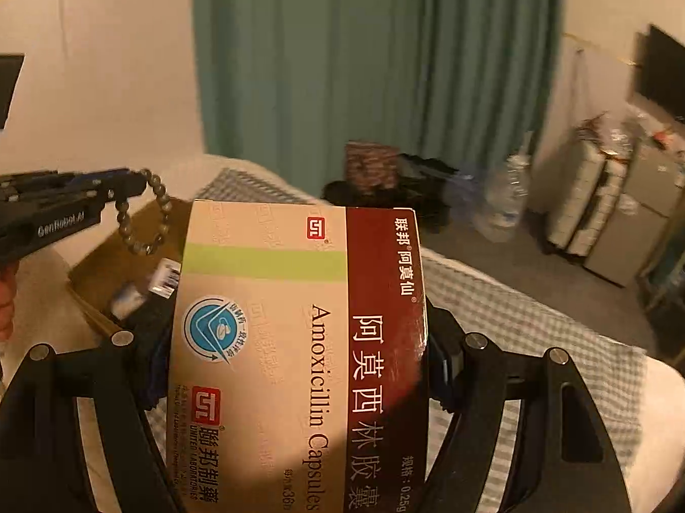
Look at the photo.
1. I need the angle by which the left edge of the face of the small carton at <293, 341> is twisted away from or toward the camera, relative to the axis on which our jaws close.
1 degree toward the camera
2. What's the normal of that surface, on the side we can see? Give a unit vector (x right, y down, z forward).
x=0.14, y=-0.36, z=-0.92
